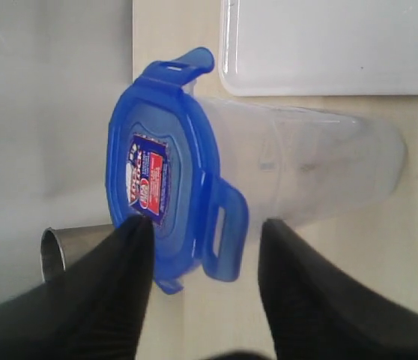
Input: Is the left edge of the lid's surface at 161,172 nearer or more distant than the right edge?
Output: more distant
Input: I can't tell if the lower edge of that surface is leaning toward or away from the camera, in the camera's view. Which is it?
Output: away
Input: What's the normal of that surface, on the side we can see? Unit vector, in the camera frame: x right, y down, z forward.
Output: (-0.79, 0.10, -0.61)
